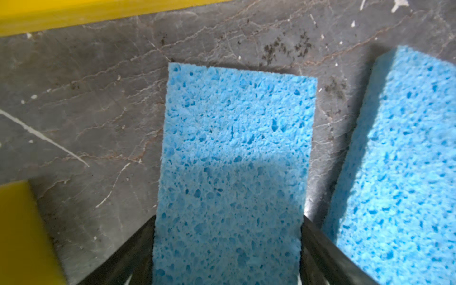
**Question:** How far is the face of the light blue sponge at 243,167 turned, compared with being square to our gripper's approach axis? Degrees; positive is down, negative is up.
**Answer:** -28

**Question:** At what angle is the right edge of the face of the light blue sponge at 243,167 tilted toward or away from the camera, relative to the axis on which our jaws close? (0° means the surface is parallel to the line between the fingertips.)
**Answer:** 0°

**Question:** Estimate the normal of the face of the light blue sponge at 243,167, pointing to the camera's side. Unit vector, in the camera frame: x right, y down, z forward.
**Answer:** (0.01, 0.01, -1.00)

